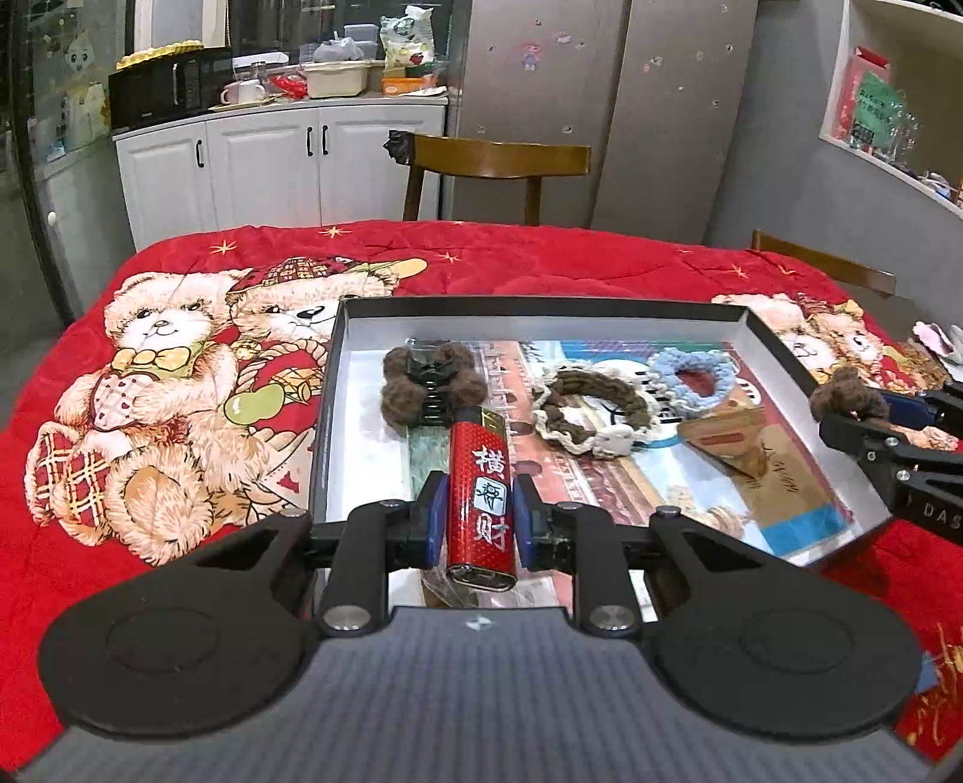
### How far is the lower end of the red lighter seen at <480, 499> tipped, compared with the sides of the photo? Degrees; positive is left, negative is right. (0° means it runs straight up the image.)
-4

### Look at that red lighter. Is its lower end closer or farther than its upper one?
Closer

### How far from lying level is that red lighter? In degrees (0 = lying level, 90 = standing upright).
3°

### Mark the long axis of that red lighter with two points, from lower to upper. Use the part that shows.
<486, 592> and <474, 406>

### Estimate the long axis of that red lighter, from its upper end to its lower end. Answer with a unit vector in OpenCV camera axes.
[0.05, 0.63, -0.77]

